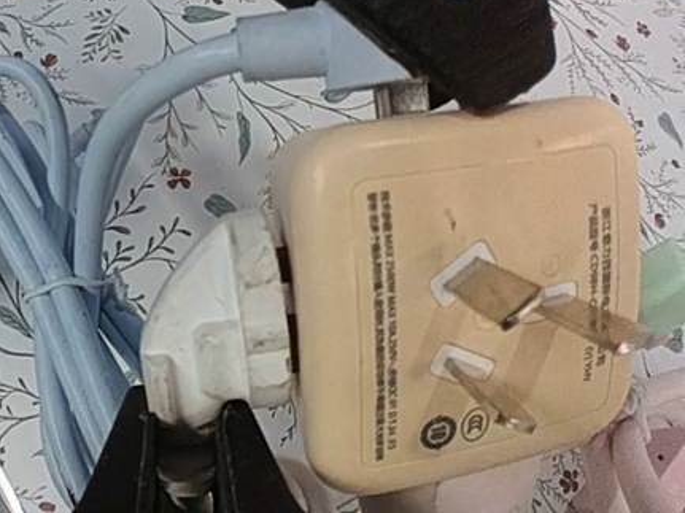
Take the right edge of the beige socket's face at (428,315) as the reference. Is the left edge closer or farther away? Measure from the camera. Closer
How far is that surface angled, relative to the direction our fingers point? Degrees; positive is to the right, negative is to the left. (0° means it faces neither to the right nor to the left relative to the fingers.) -10
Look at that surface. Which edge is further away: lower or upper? The lower edge
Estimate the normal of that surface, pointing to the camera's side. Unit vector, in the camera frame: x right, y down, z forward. (0.14, 0.19, -0.97)
